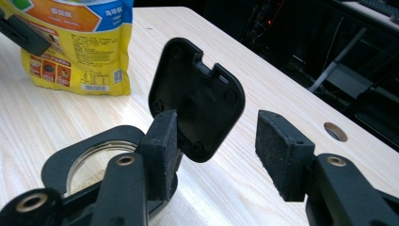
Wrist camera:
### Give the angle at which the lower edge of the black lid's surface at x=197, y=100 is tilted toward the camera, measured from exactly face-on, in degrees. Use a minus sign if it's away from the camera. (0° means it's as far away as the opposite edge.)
-14

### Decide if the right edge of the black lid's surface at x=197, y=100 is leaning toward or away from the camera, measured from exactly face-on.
toward

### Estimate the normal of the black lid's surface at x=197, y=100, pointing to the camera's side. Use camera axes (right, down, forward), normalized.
[-0.64, 0.23, -0.74]

